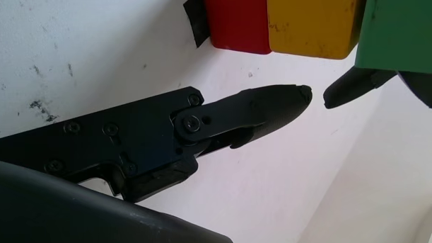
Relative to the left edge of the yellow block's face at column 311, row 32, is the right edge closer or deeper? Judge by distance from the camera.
Closer
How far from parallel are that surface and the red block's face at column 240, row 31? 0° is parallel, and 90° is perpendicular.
5 degrees
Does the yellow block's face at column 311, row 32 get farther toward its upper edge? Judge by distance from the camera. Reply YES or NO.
NO
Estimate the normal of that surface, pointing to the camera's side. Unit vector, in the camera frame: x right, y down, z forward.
x=-0.54, y=0.60, z=-0.59
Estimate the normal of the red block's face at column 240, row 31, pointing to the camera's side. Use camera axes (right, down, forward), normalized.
x=-0.60, y=0.54, z=-0.60
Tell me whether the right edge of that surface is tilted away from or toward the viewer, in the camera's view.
Toward
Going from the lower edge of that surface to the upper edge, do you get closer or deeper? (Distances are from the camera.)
Closer
